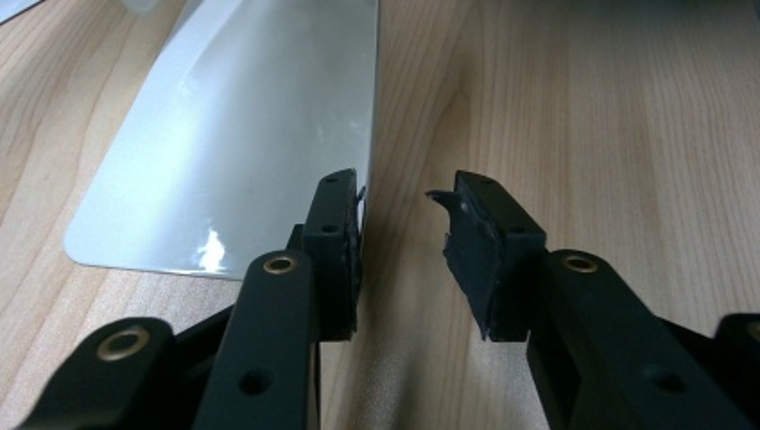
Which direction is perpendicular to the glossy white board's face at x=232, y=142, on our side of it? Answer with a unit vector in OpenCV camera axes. (0.03, -0.47, -0.88)
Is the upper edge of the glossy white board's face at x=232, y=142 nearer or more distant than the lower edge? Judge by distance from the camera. more distant
